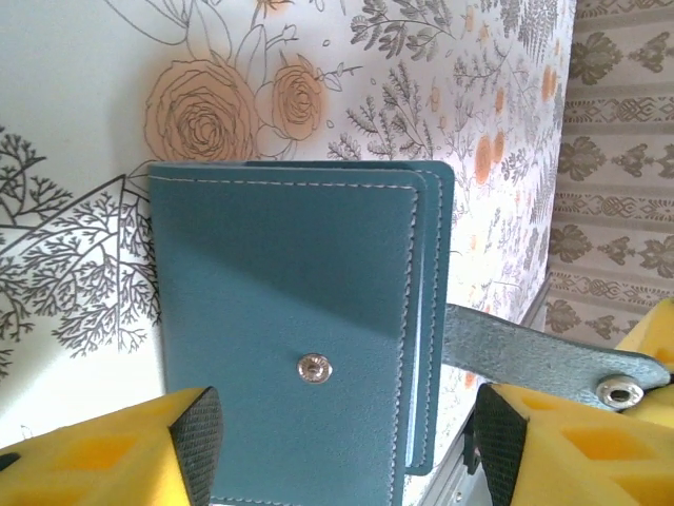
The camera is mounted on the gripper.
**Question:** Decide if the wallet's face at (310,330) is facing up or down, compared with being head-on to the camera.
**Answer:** Down

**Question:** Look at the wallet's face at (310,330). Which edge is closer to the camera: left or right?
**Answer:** Right

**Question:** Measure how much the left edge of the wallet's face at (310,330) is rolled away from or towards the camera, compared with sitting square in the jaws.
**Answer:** 7° away

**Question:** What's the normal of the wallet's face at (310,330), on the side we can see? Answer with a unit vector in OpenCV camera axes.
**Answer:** (-0.14, 0.26, -0.96)

